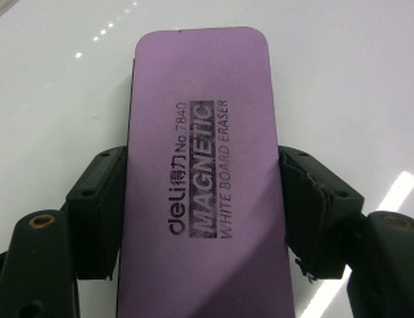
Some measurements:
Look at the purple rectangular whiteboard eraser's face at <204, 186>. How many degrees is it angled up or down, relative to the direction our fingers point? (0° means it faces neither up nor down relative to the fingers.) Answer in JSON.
{"direction": "up", "degrees": 35}
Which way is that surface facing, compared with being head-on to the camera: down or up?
Up
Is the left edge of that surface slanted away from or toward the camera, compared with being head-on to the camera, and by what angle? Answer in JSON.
{"direction": "toward", "degrees": 2}
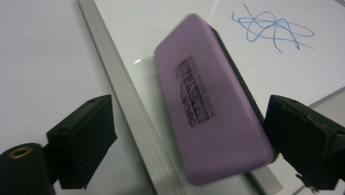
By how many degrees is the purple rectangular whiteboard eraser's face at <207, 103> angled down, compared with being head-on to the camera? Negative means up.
-11
